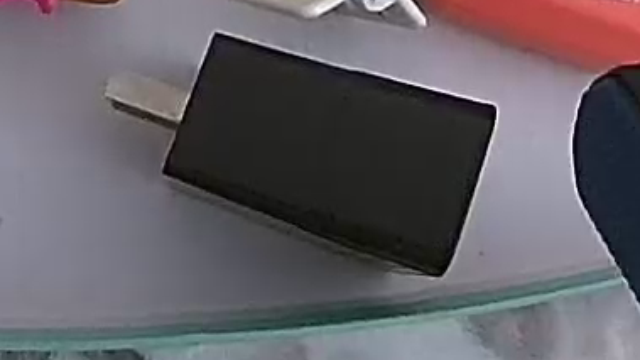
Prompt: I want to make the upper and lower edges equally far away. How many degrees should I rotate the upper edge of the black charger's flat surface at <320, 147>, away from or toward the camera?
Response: Turn it toward the camera by 6°.

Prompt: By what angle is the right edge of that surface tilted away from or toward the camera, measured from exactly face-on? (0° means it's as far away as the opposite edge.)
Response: Away from the camera by 2°.

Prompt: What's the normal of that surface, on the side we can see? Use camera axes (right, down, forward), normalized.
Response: x=0.04, y=-0.07, z=-1.00

